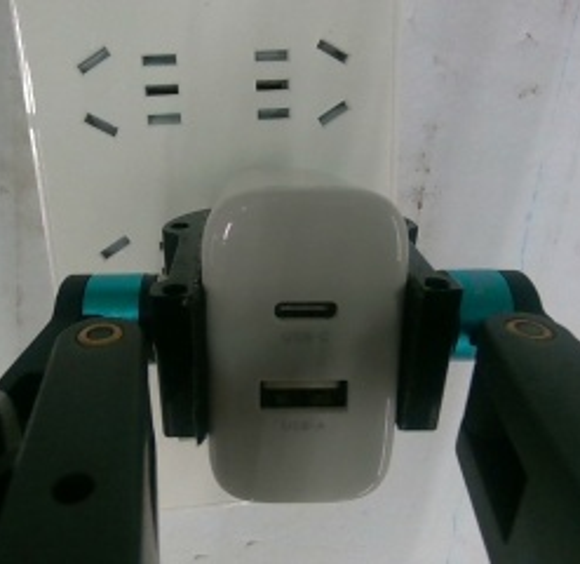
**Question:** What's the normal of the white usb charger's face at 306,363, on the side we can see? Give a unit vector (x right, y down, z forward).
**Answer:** x=0.12, y=0.24, z=-0.96

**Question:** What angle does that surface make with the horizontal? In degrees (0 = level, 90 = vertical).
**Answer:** 5 deg

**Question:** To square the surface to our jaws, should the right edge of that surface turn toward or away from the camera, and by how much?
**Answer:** turn it 2 deg toward the camera

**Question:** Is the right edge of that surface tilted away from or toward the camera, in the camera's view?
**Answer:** away

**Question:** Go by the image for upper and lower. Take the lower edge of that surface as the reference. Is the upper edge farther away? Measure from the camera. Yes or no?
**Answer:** no

